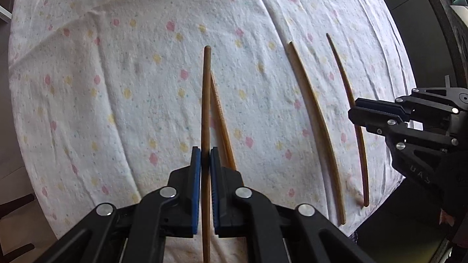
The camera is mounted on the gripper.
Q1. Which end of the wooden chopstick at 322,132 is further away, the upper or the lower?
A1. lower

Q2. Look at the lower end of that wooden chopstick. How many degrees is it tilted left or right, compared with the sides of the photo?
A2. right by 17°

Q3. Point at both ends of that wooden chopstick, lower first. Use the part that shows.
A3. 343,224 and 286,43

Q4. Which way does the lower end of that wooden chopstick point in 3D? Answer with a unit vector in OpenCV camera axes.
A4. [0.38, 0.92, 0.11]

